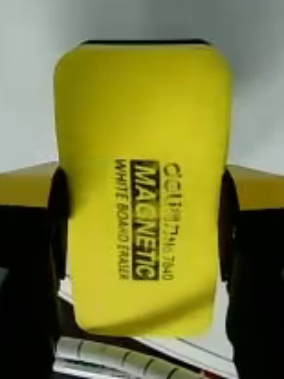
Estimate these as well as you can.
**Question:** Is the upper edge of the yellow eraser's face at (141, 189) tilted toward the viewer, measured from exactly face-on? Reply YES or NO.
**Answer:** YES

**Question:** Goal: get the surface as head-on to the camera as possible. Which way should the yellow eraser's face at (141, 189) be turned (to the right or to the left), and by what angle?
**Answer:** turn it right by 3°

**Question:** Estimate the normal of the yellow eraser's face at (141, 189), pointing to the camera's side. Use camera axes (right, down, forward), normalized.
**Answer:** (-0.05, 0.43, -0.90)

